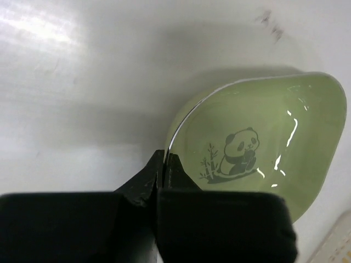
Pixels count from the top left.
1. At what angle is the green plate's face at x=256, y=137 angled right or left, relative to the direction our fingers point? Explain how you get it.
Normal (right, down, forward): (0.27, 0.36, -0.89)
Fingers: (0.01, -0.77, 0.64)
Result: Right by 18 deg.
